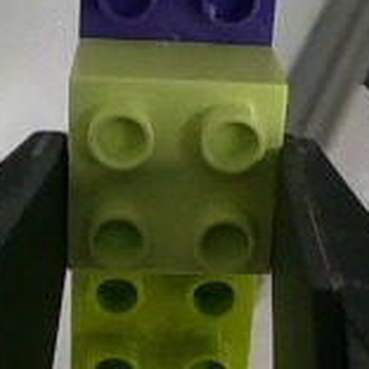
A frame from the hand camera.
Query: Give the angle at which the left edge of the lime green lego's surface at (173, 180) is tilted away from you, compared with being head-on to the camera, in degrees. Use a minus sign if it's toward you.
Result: -1
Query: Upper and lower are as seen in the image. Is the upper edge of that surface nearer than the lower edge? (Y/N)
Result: Y
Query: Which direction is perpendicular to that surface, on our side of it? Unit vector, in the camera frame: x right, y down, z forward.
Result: [0.03, 0.43, -0.90]
